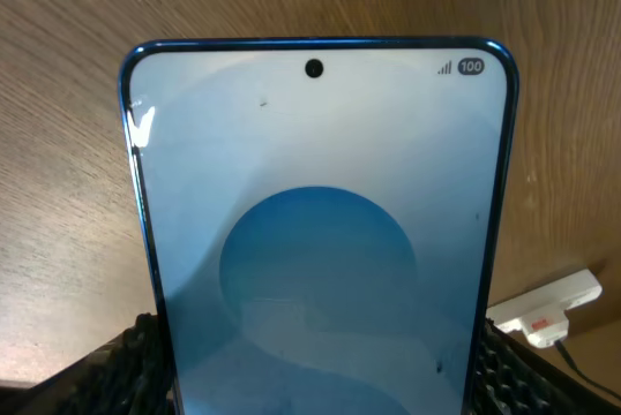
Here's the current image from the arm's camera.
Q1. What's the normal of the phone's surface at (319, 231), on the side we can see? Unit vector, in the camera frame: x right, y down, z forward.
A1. x=-0.07, y=0.31, z=-0.95

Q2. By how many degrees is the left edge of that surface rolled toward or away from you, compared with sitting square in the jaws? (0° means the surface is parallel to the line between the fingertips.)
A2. Away from me by 1°

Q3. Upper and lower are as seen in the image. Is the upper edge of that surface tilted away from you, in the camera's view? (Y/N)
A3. N

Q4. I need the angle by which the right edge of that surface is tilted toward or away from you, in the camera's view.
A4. Toward me by 3°

